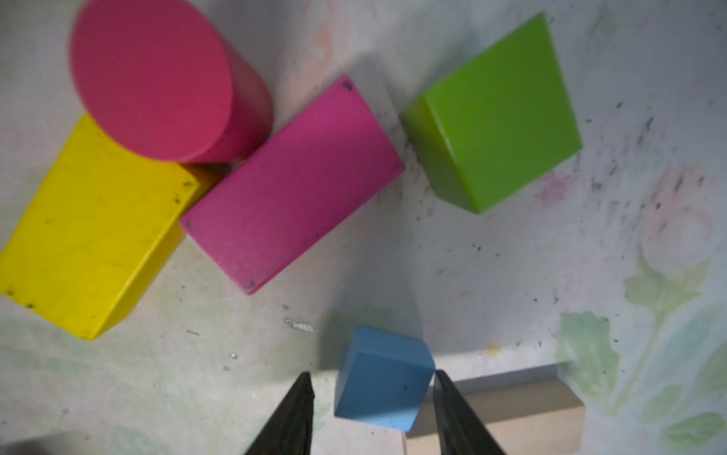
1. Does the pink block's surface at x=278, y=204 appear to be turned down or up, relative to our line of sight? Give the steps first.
Normal (right, down, forward): (0.06, 0.25, -0.97)
Result: down
